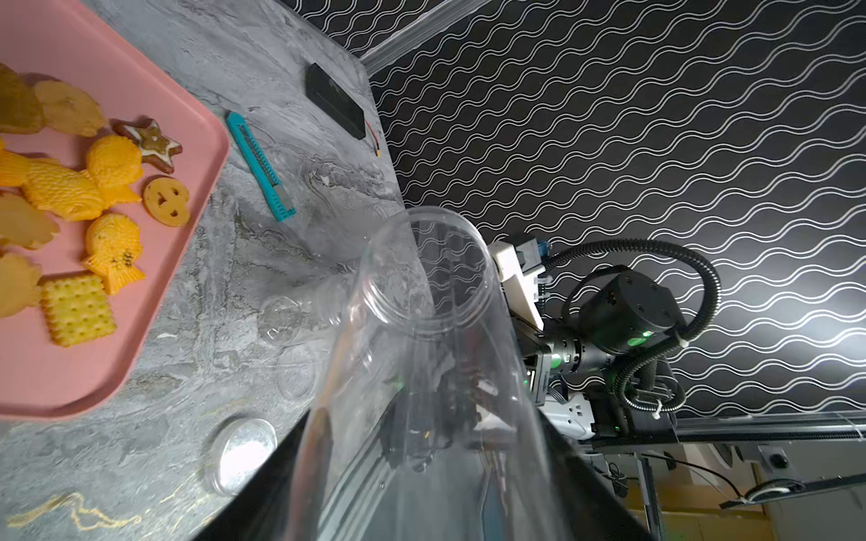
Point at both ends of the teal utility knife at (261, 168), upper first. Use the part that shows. (230, 111) and (288, 218)
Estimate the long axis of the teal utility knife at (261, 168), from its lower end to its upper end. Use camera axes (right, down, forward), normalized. [-0.41, -0.86, -0.30]
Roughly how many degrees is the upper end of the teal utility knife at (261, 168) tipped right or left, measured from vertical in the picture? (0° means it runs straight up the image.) 29° left
